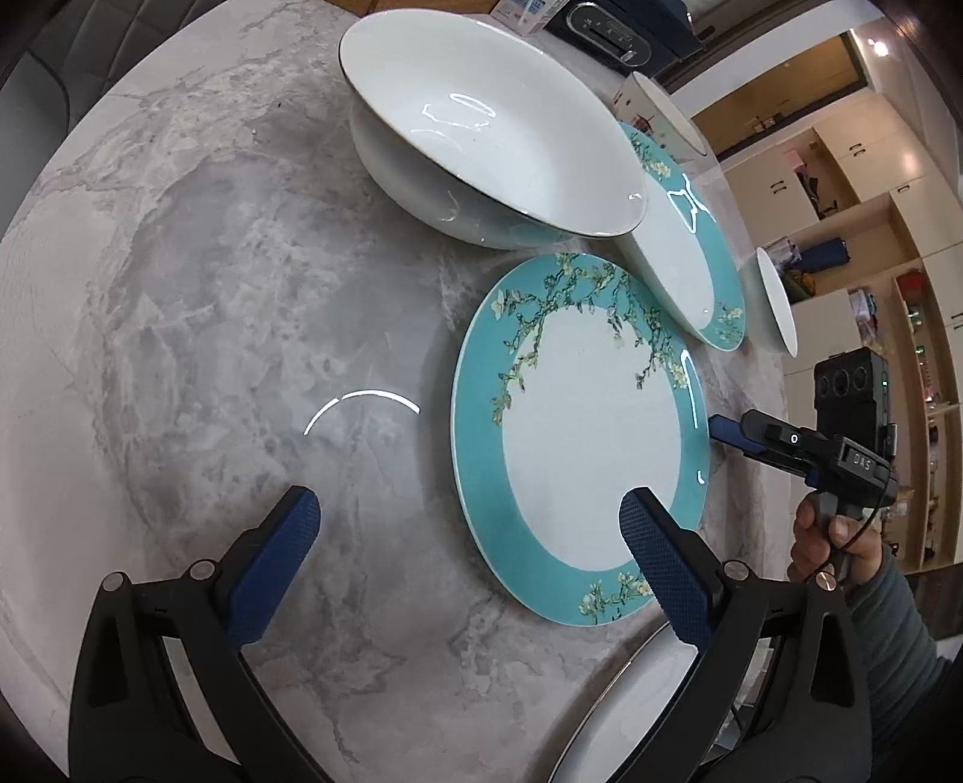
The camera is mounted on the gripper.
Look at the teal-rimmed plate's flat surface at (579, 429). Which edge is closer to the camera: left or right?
Left
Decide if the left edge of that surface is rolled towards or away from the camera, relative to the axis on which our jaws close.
Towards
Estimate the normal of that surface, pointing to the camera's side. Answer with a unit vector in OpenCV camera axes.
x=0.50, y=-0.17, z=-0.85
